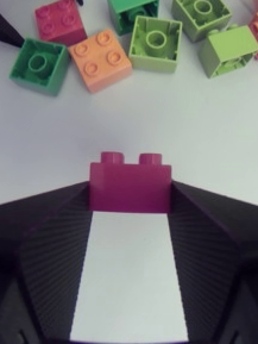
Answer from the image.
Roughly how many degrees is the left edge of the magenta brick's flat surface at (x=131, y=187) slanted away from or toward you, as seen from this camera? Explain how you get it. Normal (right, down, forward): (-0.02, 0.13, -0.99)
Result: Away by 1 deg.
